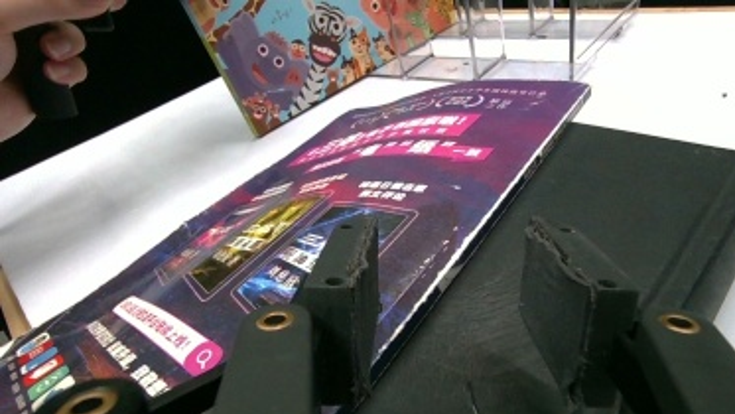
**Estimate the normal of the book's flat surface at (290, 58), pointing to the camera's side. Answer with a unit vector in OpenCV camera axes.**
x=0.59, y=0.22, z=-0.78

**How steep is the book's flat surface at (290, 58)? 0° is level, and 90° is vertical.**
84 deg.

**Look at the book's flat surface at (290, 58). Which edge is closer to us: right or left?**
Left.

